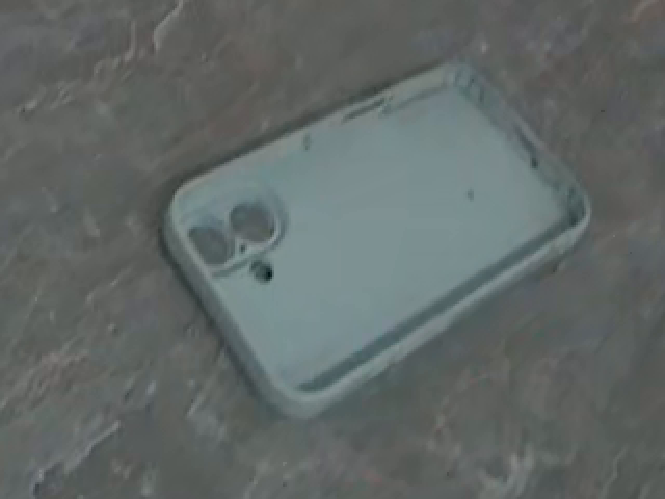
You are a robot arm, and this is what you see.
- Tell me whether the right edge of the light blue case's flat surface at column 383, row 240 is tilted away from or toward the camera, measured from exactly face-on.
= away from the camera
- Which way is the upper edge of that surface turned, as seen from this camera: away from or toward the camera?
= away from the camera
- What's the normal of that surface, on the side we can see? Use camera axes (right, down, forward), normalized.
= (0.33, -0.60, -0.73)
